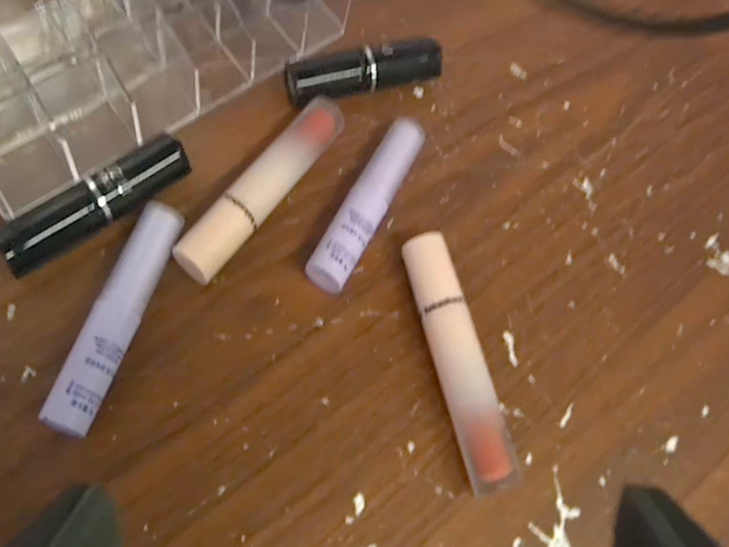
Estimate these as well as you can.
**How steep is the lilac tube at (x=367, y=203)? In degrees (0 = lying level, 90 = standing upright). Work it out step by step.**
Ends: upper (x=413, y=121); lower (x=320, y=287)
Axis, lower to upper (right, down, forward): [0.46, -0.79, 0.39]
Up: [0.18, -0.36, -0.91]
Result: 1°

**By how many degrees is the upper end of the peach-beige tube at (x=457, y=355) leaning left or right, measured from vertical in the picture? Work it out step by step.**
Ends: upper (x=421, y=234); lower (x=497, y=490)
Result: left by 17°

